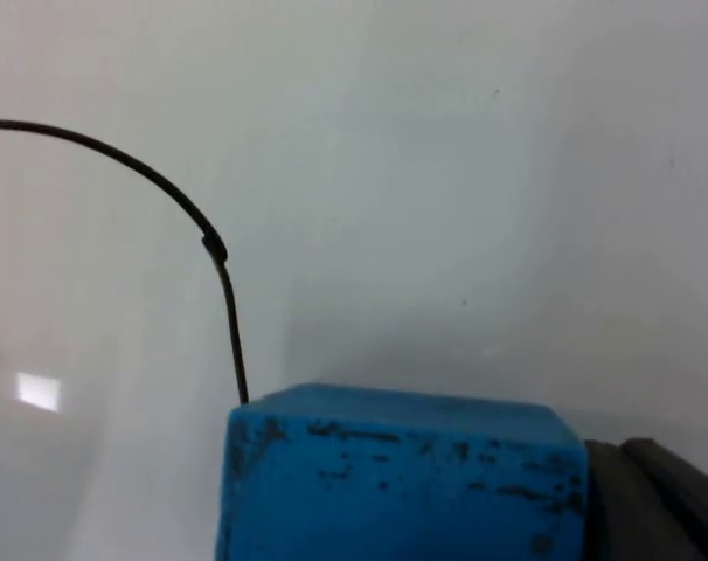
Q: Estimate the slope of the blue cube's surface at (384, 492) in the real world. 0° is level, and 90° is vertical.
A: 4°.
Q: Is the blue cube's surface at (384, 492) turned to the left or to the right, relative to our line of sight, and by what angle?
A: 8° left.
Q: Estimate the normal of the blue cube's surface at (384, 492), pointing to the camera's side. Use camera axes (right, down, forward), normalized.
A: (-0.18, -0.15, -0.97)
